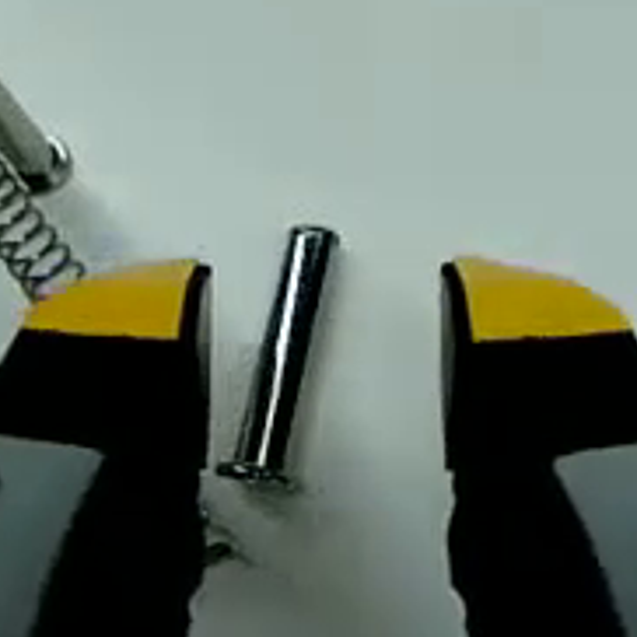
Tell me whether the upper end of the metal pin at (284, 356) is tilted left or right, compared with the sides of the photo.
right
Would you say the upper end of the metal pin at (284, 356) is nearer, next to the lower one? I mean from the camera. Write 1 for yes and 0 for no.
0
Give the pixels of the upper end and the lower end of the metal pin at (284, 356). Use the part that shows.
(314, 226) and (253, 485)
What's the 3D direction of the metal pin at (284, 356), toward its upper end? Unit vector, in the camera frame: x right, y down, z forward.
[0.19, -0.94, 0.29]
